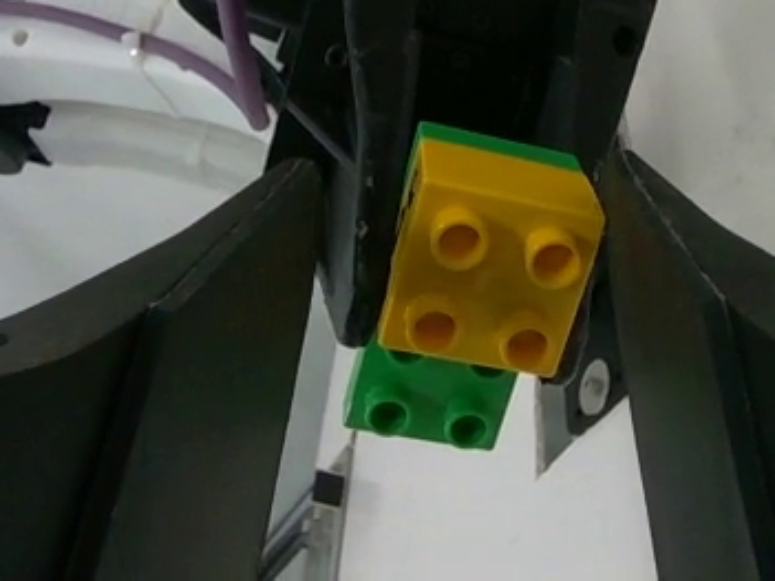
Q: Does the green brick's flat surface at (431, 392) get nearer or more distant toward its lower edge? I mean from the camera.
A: More distant.
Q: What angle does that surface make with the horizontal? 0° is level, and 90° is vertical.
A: 82°.
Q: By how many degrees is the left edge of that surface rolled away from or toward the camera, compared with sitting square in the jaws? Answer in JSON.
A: {"direction": "toward", "degrees": 1}
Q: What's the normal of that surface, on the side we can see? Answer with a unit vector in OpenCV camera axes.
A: [-0.09, 0.52, -0.85]
